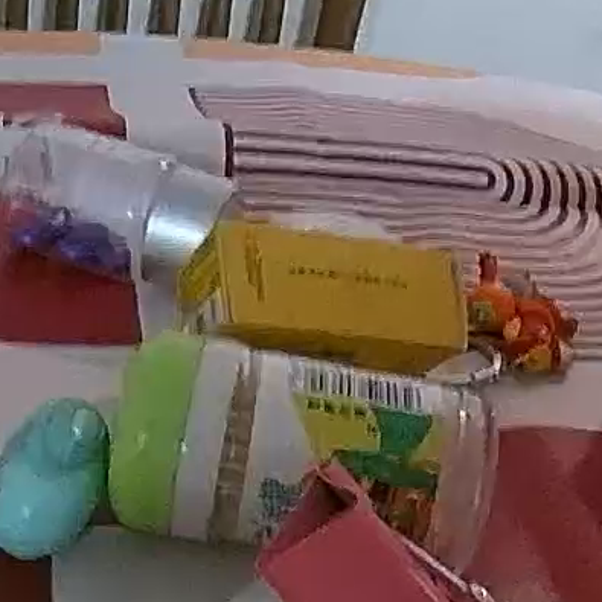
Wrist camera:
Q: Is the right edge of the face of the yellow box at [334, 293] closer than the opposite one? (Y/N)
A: N
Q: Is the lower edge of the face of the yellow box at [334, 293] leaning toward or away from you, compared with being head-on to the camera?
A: Toward
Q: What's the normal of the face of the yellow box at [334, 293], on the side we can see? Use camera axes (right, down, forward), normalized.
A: x=0.42, y=-0.41, z=-0.81
